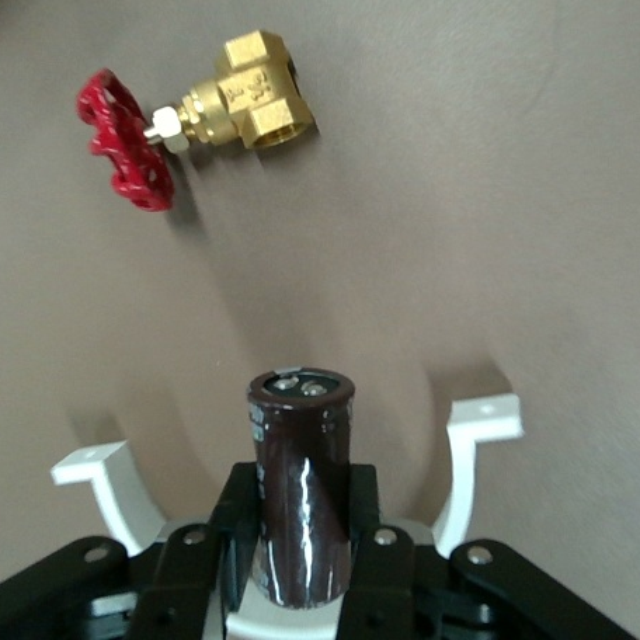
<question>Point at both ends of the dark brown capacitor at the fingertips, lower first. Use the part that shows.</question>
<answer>[312, 607] and [293, 368]</answer>
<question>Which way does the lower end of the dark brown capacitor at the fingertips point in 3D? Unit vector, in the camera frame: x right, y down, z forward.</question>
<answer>(0.07, 0.98, 0.19)</answer>
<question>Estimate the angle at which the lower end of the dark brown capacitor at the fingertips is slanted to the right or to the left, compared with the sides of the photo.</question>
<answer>5° right</answer>
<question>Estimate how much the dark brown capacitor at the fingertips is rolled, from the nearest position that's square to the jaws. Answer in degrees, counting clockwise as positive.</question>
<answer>-2</answer>
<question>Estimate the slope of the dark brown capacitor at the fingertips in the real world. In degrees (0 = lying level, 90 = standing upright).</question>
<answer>0°</answer>
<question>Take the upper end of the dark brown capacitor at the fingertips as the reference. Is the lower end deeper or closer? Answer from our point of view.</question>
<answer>deeper</answer>
